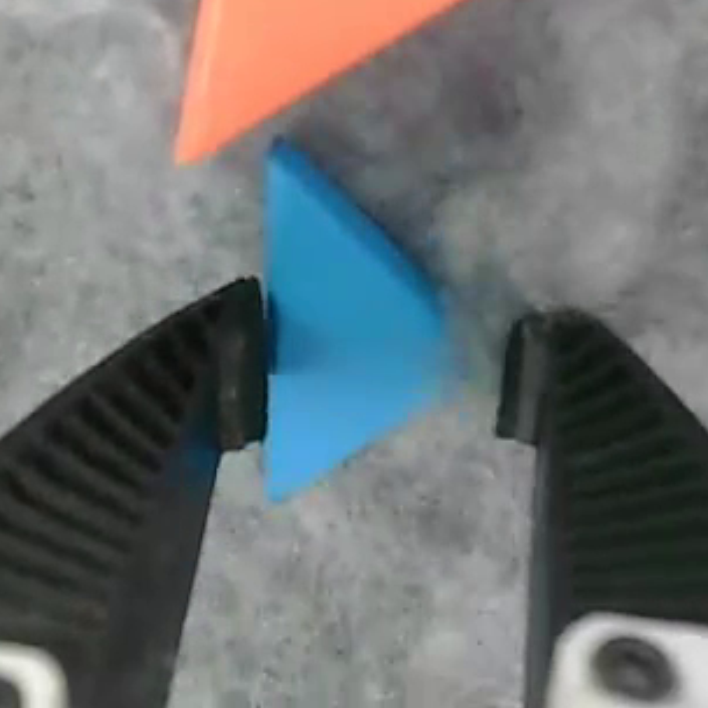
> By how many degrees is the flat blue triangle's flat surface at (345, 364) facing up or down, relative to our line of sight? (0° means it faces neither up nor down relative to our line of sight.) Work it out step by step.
Normal (right, down, forward): x=-0.10, y=0.58, z=-0.81
Result: 36° down
